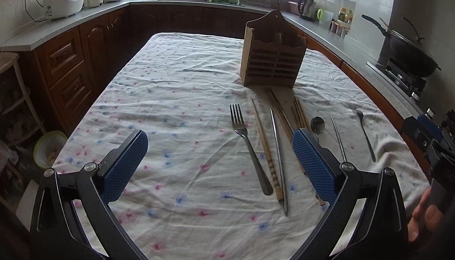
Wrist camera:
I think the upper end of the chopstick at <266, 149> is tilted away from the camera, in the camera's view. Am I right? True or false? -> true
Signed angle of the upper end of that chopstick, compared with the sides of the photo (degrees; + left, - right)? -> 16
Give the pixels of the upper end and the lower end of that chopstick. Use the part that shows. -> <250, 96> and <280, 201>
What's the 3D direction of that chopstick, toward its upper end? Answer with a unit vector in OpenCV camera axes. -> [-0.09, -0.74, 0.67]
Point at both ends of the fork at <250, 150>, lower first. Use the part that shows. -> <270, 194> and <230, 104>
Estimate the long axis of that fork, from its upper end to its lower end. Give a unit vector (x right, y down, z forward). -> [0.27, 0.73, -0.63]
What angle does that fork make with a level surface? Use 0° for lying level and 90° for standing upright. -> 0°
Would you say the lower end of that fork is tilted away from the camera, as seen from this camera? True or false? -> false
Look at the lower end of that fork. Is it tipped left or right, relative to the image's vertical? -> right
